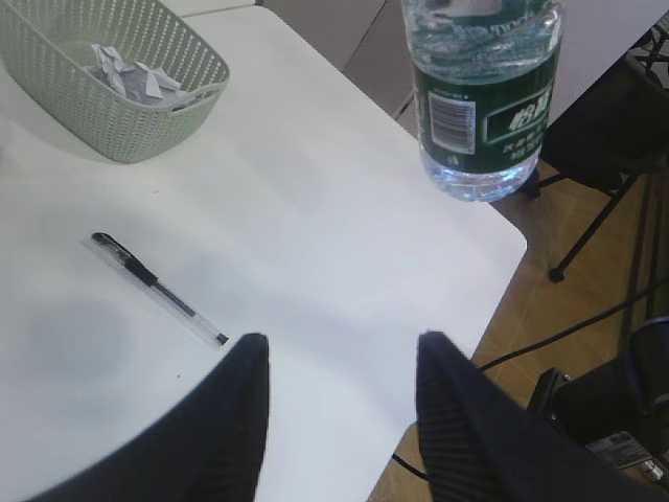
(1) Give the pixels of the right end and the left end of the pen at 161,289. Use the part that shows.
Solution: 223,344 and 95,232
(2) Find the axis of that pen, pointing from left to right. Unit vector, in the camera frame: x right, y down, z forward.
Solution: x=0.75, y=0.66, z=0.05
